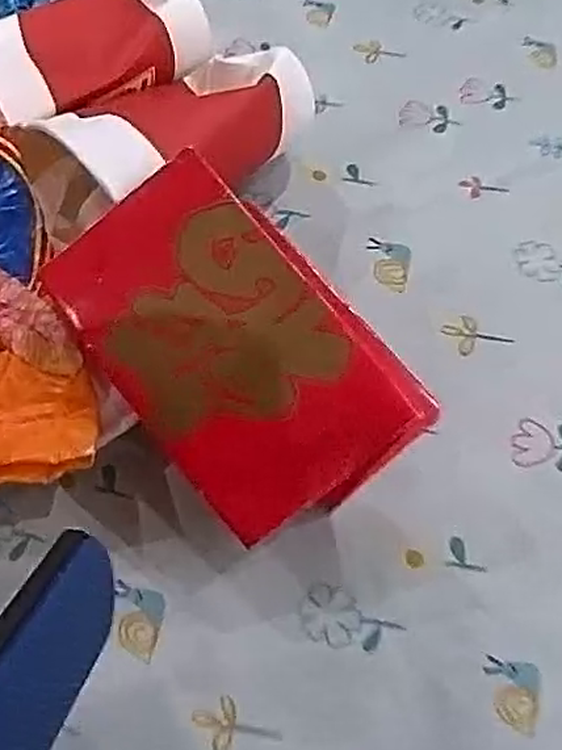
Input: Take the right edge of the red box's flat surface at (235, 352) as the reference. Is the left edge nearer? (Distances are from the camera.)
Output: no
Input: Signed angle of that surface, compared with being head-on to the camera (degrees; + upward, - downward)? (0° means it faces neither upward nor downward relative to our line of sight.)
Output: 5
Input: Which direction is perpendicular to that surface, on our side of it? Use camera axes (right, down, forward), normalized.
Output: x=-0.23, y=-0.06, z=-0.97
